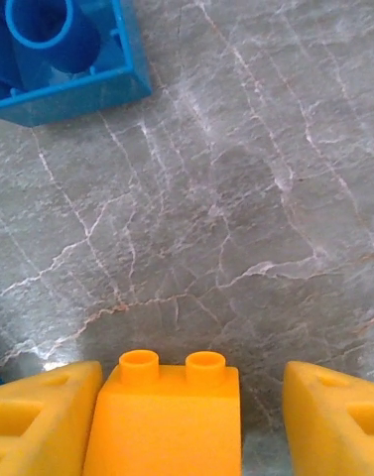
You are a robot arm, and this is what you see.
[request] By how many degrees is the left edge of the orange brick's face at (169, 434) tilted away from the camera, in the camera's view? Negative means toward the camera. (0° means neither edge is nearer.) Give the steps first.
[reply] Normal (right, down, forward): (-0.09, -0.15, -0.99)
Result: 8
